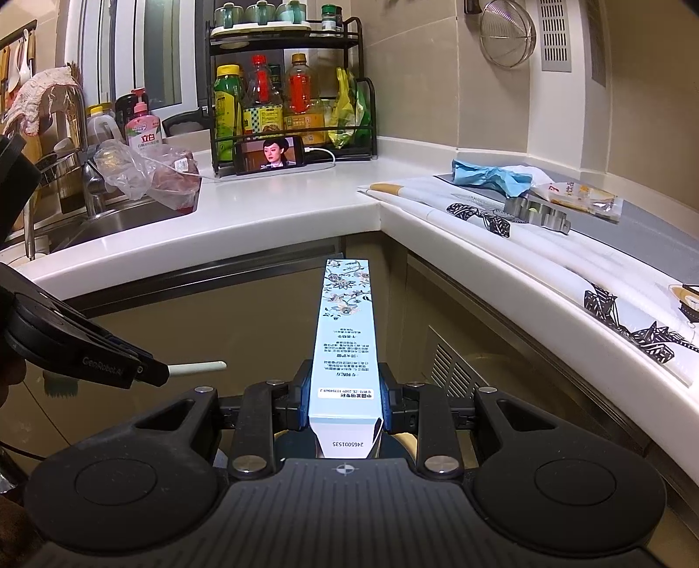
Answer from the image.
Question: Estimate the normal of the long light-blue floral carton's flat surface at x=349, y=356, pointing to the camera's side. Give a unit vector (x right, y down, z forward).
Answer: (0.01, -0.87, -0.49)

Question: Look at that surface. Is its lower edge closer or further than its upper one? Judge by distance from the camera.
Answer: Closer.

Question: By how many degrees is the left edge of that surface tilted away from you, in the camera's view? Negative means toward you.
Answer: -1

